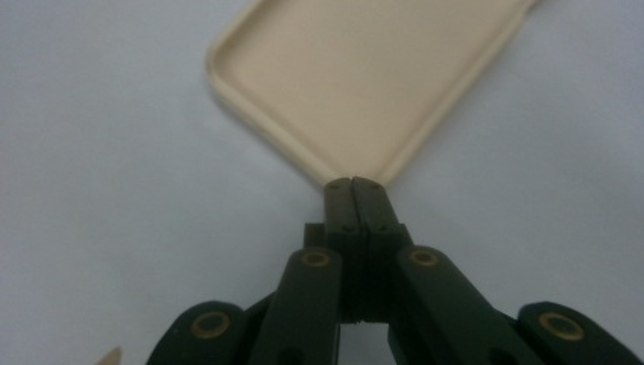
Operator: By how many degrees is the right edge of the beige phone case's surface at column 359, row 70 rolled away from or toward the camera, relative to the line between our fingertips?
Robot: toward the camera by 3 deg
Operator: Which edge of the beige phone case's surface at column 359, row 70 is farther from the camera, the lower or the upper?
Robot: the upper edge
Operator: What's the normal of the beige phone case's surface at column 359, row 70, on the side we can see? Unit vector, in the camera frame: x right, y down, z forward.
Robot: x=-0.04, y=-0.15, z=-0.99
